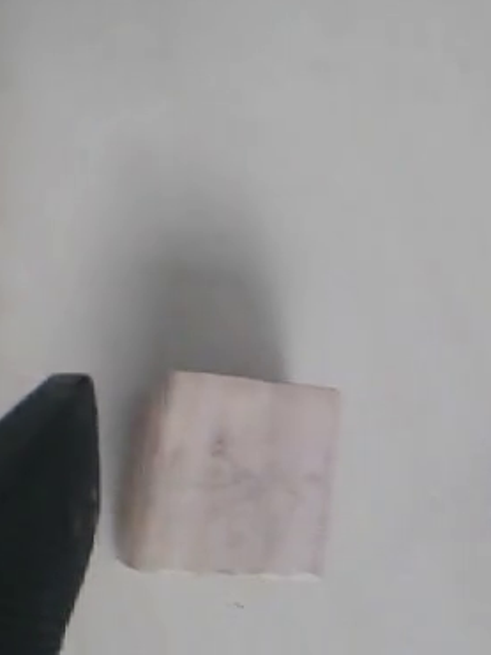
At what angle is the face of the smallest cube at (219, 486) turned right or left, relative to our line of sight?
right by 13 degrees
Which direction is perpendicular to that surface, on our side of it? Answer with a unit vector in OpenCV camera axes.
x=0.24, y=-0.19, z=-0.95
